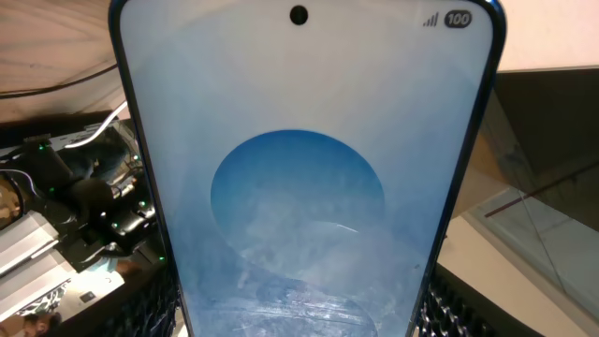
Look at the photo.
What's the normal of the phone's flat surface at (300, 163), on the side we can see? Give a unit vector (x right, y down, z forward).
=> (-0.07, 0.43, -0.90)
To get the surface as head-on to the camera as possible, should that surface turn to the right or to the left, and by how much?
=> turn it right by 4°
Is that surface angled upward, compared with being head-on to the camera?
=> no
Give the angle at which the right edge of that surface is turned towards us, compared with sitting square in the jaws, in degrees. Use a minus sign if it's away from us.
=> 4
